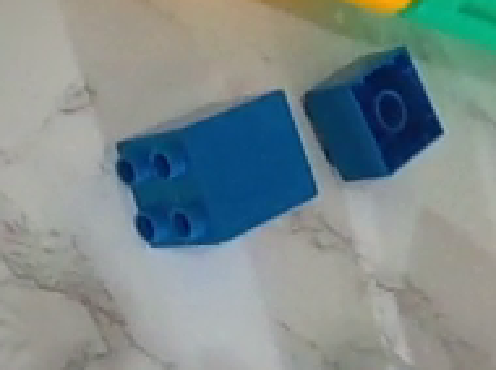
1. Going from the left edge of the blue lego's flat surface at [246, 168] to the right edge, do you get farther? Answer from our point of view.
Yes.
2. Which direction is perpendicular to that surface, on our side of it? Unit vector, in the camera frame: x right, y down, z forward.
[0.64, -0.09, -0.76]
